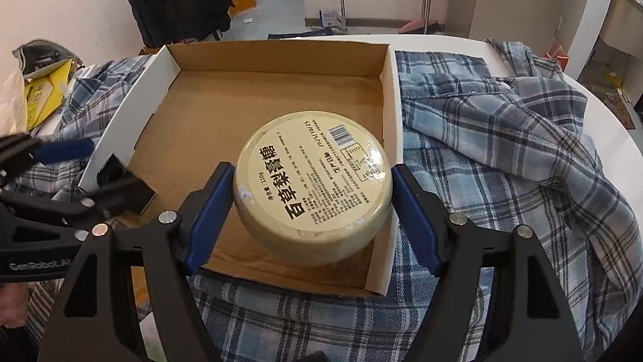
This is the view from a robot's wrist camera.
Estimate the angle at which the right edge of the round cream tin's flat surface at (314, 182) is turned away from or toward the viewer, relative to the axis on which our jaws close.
1° away from the viewer.
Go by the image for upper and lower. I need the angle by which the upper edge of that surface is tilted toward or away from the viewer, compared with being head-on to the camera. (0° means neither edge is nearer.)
25° away from the viewer.
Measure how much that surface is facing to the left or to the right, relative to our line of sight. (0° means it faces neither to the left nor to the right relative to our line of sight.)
3° to the right.
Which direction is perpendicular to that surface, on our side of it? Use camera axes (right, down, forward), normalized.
x=0.06, y=-0.43, z=-0.90
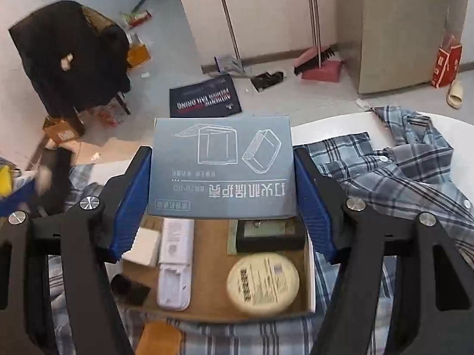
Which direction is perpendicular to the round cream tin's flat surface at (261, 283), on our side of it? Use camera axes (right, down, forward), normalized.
x=-0.19, y=-0.49, z=-0.85
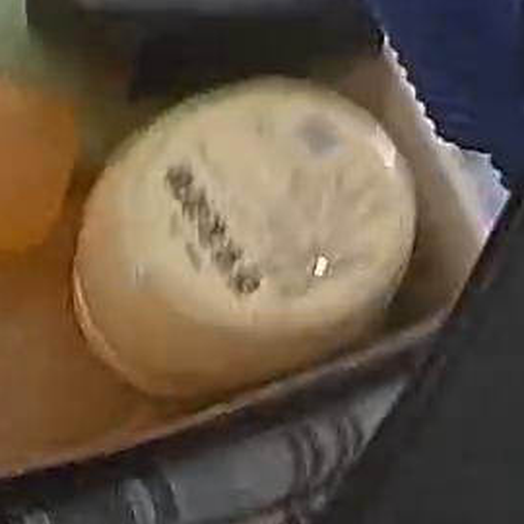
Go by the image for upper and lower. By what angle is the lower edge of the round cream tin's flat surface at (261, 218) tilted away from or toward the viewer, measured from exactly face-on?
27° toward the viewer.
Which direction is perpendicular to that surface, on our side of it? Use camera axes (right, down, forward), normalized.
x=0.28, y=-0.40, z=-0.87
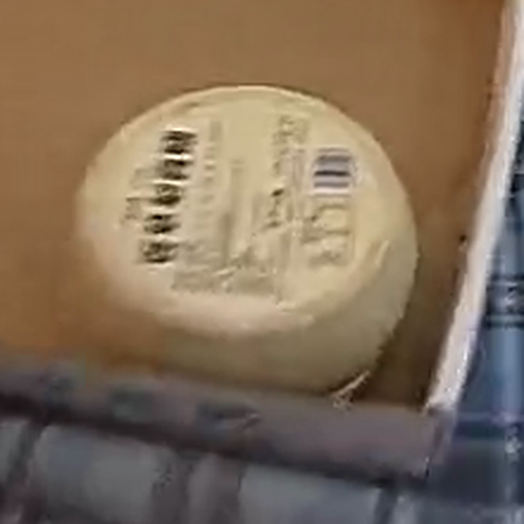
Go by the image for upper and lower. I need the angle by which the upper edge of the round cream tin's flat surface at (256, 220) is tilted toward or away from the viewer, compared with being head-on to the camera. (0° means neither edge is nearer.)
34° away from the viewer.
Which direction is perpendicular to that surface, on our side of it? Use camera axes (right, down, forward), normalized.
x=-0.04, y=-0.54, z=-0.84
